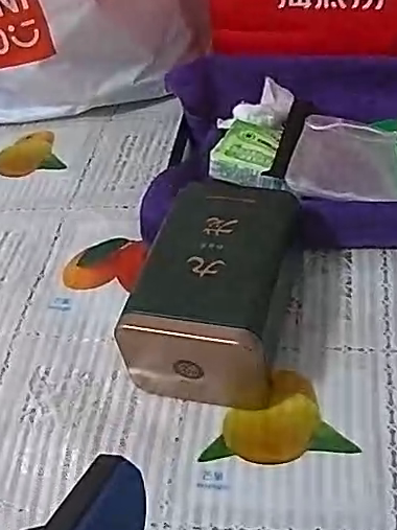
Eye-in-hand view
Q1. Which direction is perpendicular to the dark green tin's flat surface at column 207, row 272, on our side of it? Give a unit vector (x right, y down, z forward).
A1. x=-0.13, y=-0.69, z=-0.71

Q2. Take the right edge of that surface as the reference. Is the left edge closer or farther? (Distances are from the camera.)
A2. Farther

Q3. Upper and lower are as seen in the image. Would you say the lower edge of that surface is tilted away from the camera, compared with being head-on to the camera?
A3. No

